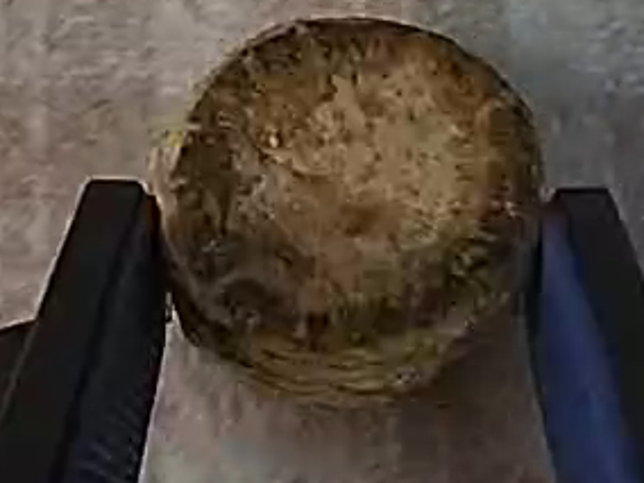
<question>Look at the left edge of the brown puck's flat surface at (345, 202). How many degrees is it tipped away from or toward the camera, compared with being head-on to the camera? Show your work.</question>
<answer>Normal (right, down, forward): x=0.05, y=-0.26, z=-0.97
Result: Toward by 4°</answer>
